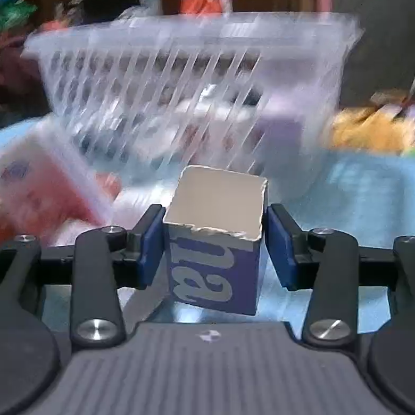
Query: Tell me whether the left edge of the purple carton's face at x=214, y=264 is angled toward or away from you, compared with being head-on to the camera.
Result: Away from me
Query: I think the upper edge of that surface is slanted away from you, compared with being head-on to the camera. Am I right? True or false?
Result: False
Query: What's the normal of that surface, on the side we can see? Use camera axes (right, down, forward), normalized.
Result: x=-0.27, y=0.53, z=-0.80
